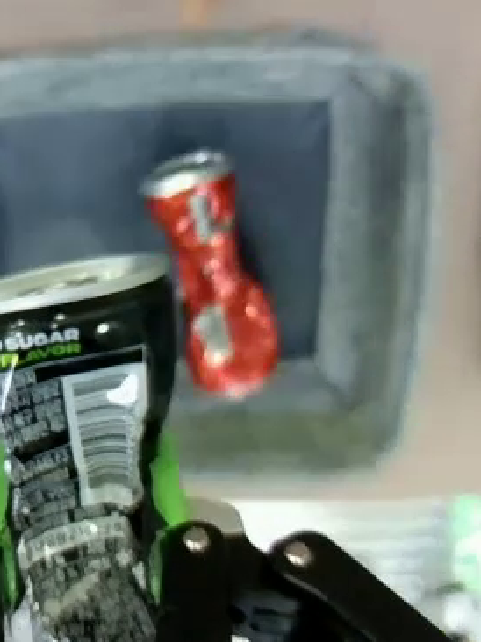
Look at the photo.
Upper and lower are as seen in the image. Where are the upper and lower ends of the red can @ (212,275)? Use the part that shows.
(177,156) and (244,394)

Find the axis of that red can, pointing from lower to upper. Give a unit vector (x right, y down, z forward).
x=-0.22, y=-0.85, z=-0.48

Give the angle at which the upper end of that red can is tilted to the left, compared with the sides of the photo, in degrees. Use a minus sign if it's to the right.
16

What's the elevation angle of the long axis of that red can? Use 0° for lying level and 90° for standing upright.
5 degrees

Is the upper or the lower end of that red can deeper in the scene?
Lower

